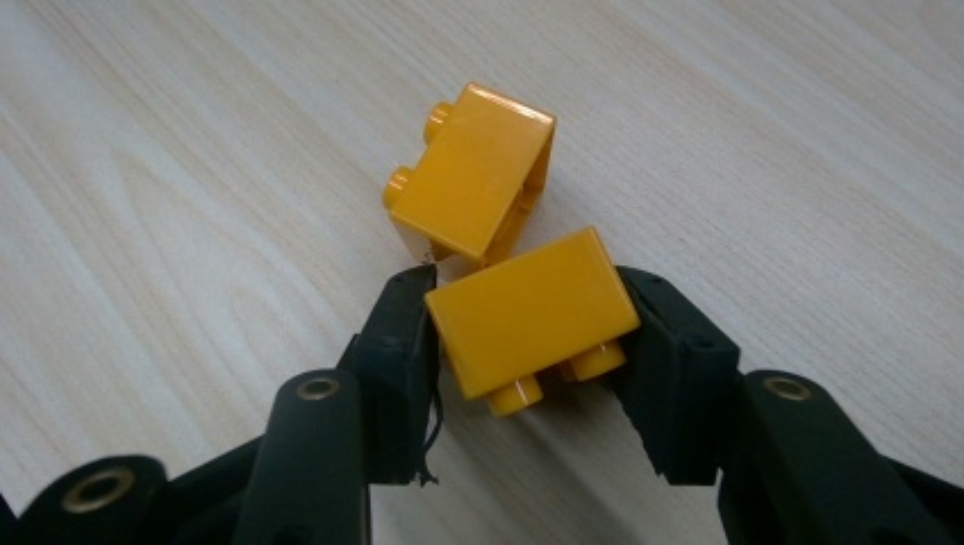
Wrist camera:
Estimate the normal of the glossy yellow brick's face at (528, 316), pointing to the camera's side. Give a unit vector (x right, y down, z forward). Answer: x=-0.01, y=-0.15, z=-0.99
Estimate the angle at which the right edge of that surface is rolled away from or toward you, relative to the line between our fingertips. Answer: Toward by 1 degree.
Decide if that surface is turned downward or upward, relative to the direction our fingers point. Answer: Up.
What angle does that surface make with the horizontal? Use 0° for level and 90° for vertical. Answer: 7 degrees.
